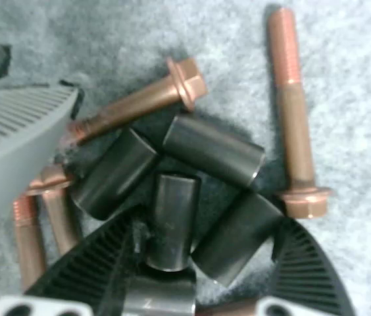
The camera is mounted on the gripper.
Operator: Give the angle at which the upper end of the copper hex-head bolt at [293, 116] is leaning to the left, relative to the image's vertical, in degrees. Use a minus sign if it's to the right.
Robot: 7
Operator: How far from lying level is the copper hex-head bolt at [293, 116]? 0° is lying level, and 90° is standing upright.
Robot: 2°
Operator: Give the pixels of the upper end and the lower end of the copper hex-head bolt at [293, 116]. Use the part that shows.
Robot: [279, 9] and [306, 217]
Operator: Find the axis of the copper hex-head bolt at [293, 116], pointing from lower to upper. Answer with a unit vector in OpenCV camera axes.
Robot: [-0.14, -0.99, -0.04]
